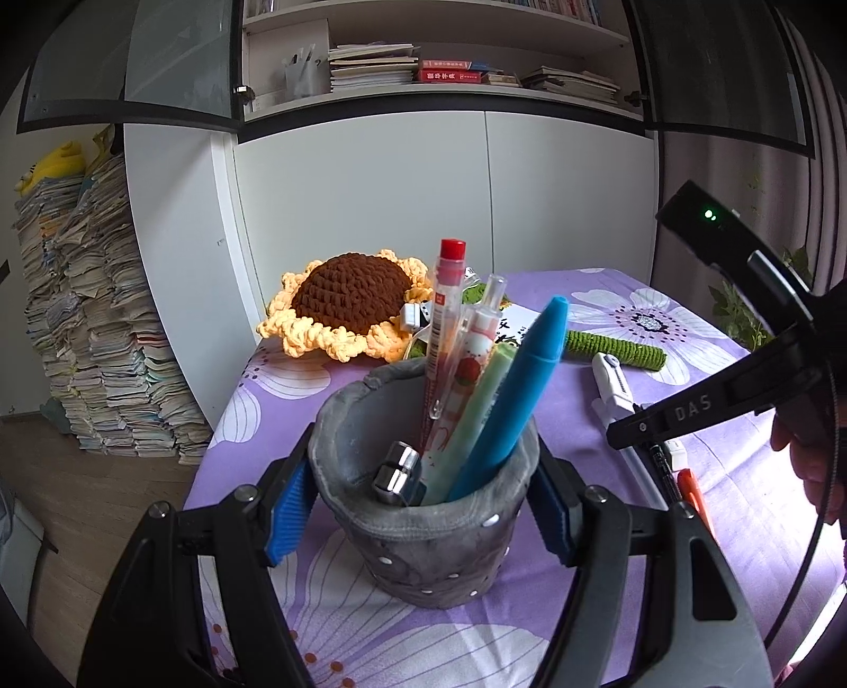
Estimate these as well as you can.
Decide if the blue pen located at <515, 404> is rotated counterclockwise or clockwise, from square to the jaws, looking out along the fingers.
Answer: CW
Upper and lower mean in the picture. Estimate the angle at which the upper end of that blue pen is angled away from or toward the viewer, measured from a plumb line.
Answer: Away by 16 deg
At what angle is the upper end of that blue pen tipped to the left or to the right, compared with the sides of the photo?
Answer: Right by 27 deg
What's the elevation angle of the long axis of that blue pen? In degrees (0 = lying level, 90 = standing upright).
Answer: 65 deg
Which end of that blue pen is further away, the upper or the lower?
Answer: Lower
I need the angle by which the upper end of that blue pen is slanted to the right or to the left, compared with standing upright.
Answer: Right by 20 deg
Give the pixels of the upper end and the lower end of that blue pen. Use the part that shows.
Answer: <564, 297> and <457, 506>
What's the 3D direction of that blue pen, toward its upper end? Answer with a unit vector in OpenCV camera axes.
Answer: x=0.32, y=-0.89, z=-0.33
